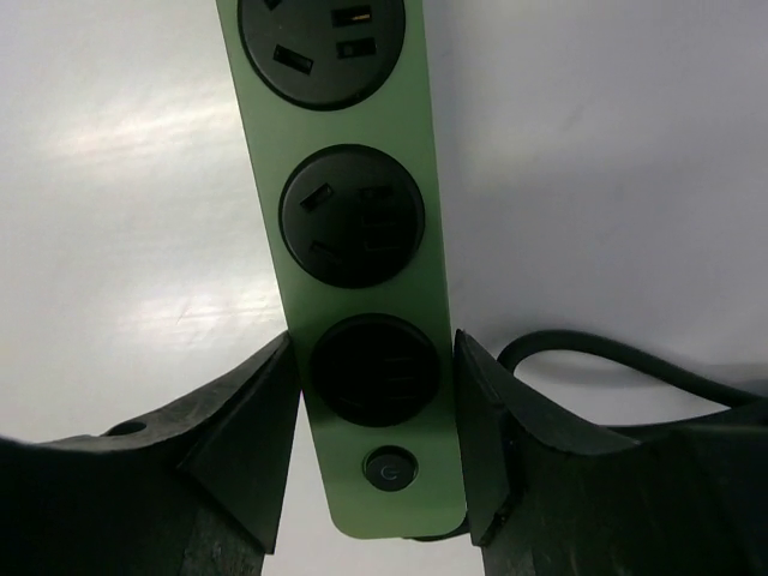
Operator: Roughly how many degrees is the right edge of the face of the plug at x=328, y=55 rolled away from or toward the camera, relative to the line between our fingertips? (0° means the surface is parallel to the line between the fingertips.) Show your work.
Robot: Normal (right, down, forward): [-0.01, 0.36, -0.93]
Line between the fingertips: [1.00, 0.00, -0.03]
Result: 1 degree away from the camera
